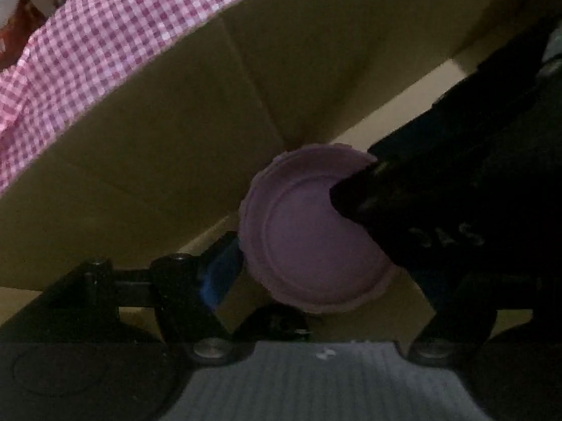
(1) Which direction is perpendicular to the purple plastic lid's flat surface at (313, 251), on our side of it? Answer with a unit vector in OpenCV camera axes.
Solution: x=-0.12, y=-0.23, z=-0.97
